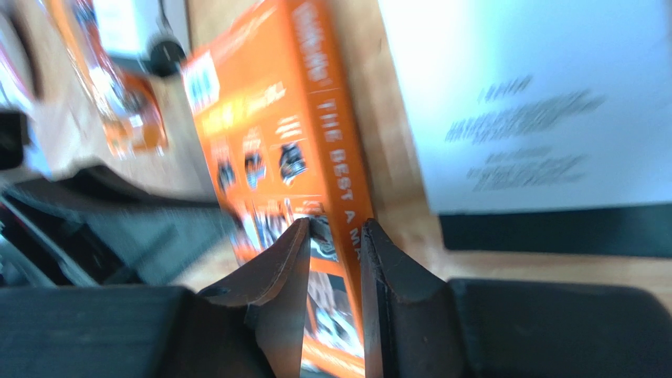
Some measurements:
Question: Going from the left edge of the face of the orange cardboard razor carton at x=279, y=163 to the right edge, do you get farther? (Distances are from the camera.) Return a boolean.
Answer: False

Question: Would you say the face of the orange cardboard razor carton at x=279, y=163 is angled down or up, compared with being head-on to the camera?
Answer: Down.

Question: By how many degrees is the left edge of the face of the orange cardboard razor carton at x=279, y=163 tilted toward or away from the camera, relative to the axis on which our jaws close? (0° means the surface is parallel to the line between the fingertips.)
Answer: 42° away.

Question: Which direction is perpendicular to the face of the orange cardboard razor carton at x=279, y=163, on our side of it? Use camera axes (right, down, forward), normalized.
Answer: x=-0.66, y=0.28, z=-0.69

